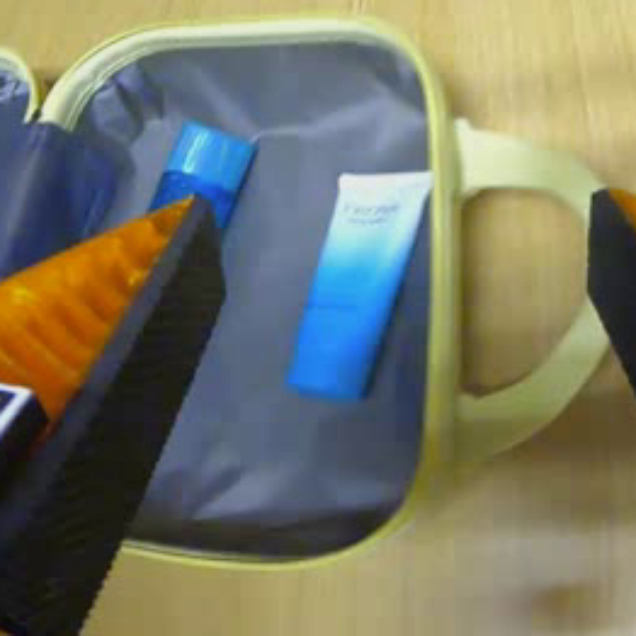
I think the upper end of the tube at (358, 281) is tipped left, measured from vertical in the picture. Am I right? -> No.
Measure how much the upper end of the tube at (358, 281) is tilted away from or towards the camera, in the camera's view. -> 6 deg away.
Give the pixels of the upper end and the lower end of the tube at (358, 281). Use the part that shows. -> (392, 163) and (322, 397)
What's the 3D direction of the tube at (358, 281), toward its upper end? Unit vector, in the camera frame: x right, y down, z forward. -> [0.26, -0.97, 0.04]
